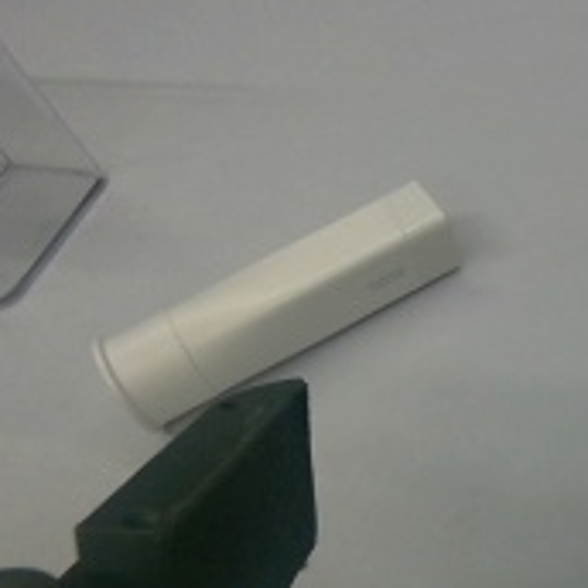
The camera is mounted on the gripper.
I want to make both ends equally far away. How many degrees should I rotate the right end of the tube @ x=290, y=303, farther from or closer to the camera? Turn it 1° closer to the camera.
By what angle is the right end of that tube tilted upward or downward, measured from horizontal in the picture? 29° upward.
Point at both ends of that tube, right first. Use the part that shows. x=446, y=217 and x=118, y=397
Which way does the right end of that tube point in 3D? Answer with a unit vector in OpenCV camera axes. x=0.87, y=-0.50, z=0.03
